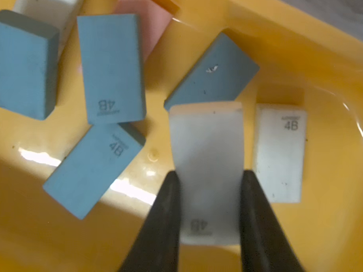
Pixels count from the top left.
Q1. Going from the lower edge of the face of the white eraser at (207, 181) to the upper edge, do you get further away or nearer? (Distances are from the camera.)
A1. nearer

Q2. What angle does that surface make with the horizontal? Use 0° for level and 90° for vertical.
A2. 7 degrees

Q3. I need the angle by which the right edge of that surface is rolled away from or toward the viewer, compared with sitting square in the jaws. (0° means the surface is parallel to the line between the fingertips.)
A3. toward the viewer by 3 degrees

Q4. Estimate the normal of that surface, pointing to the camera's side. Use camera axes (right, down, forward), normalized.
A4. [-0.16, 0.37, -0.91]

